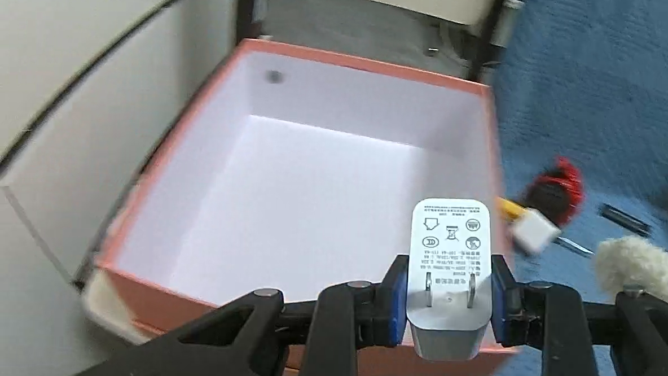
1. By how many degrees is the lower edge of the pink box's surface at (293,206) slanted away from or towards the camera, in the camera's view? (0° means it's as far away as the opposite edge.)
38° towards
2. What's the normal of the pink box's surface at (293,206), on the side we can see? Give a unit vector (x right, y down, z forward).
[0.07, -0.65, -0.75]
